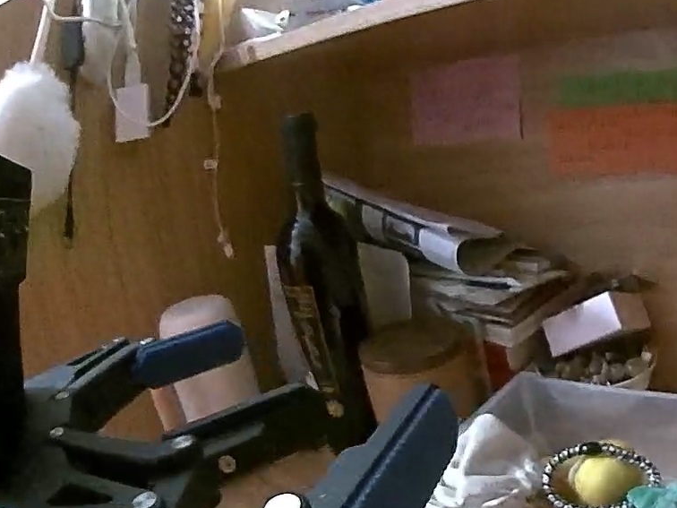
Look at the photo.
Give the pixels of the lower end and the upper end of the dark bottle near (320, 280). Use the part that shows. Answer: (359, 443) and (302, 113)
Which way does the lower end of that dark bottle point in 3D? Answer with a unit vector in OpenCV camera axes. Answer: (0.16, 0.99, 0.05)
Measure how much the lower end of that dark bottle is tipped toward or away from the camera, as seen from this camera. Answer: 6 degrees away from the camera
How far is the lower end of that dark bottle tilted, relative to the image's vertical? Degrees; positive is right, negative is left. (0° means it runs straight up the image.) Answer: 10
